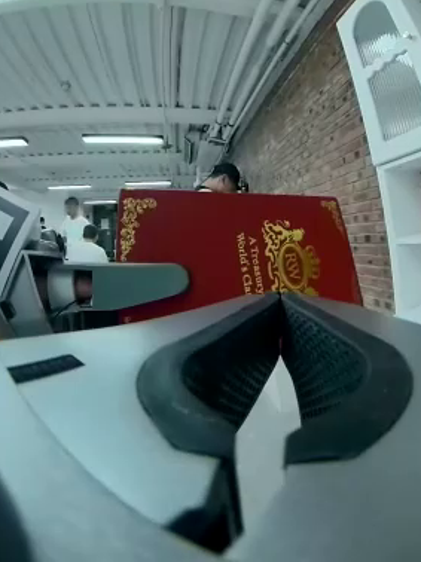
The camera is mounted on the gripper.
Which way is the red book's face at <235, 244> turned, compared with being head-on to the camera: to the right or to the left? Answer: Right.
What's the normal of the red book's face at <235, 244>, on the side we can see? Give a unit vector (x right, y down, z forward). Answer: x=0.24, y=-0.02, z=-0.97
